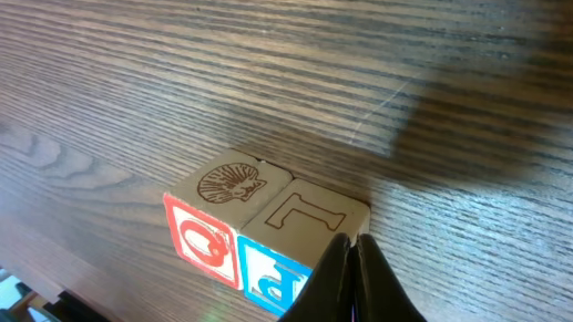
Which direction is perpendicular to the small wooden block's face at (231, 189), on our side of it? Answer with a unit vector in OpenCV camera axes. x=0.03, y=-0.82, z=-0.57
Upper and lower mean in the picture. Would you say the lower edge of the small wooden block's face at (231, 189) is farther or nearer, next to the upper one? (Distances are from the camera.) Nearer
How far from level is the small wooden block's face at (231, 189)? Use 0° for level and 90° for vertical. 87°
